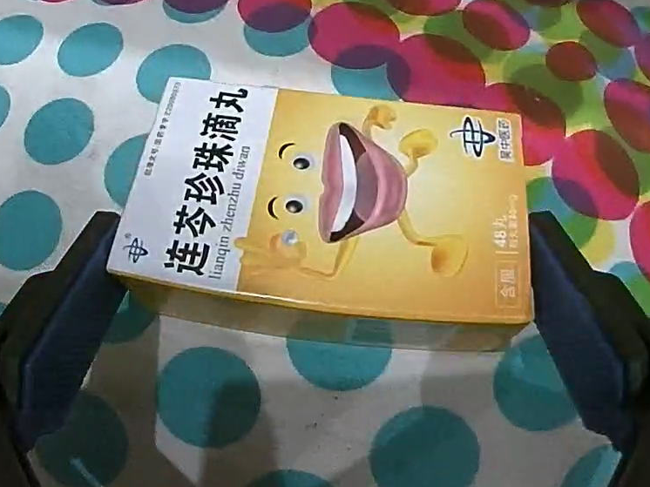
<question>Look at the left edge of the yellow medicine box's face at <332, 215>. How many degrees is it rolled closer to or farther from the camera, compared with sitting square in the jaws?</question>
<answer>1 degree closer to the camera</answer>
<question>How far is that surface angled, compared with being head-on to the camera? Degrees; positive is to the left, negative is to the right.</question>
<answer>-3</answer>
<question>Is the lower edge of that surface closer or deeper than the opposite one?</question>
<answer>closer</answer>
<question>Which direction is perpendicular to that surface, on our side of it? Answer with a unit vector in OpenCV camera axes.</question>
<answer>[0.03, -0.33, -0.94]</answer>
